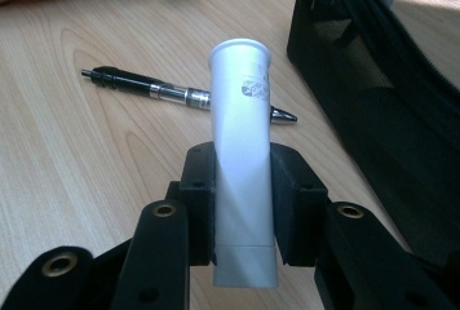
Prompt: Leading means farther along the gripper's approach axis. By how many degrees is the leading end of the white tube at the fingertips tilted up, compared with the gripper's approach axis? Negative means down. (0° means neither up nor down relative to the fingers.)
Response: 55

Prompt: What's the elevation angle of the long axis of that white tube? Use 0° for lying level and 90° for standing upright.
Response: 13°

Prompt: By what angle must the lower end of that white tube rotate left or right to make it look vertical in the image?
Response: turn it left by 3°

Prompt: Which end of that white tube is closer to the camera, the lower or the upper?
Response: lower

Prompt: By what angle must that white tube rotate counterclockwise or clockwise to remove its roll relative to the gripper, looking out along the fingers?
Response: turn it clockwise by 1°

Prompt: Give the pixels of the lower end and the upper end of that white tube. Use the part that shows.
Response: (247,287) and (235,39)

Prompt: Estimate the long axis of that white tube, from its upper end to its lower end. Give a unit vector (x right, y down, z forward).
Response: (0.03, 0.96, -0.29)

